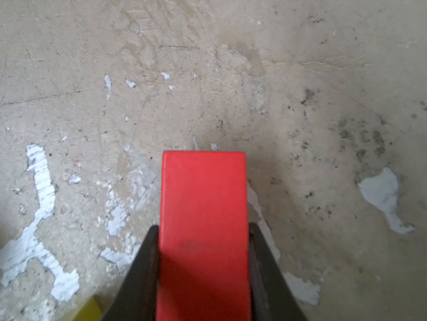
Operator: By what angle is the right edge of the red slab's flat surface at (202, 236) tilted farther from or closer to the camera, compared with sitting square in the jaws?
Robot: Closer by 3°
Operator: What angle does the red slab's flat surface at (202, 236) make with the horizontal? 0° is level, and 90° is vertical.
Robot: 3°
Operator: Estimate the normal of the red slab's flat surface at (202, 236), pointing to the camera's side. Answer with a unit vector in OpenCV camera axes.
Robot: [0.01, -0.01, -1.00]
